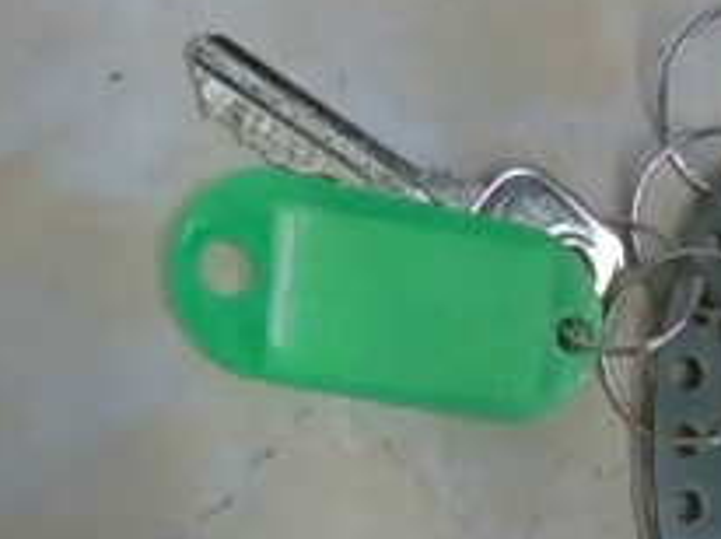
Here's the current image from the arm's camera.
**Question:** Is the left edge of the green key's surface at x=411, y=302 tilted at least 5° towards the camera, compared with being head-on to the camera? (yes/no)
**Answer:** yes

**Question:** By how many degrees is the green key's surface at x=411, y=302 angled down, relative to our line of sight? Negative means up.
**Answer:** -9

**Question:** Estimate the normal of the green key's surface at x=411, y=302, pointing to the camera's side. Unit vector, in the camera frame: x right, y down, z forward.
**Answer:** x=0.28, y=-0.17, z=-0.95

